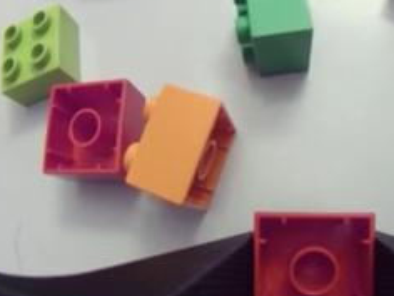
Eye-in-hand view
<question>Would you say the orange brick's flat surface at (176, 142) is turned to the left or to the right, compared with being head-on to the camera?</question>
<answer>to the left</answer>
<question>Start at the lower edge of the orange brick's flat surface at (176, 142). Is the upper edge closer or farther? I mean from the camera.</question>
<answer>farther</answer>
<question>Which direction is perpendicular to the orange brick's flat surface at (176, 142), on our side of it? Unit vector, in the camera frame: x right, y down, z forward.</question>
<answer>[-0.23, -0.24, -0.94]</answer>
